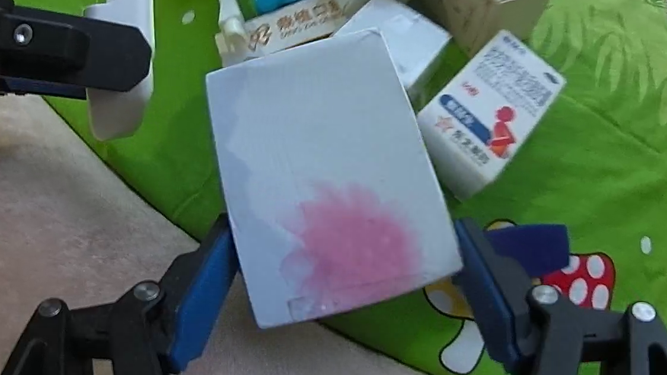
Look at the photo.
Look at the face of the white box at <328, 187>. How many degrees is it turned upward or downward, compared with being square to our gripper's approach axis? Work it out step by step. Normal (right, down, forward): (-0.04, -0.14, -0.99)
Fingers: (0.03, -0.42, 0.91)
Result: 33 degrees up
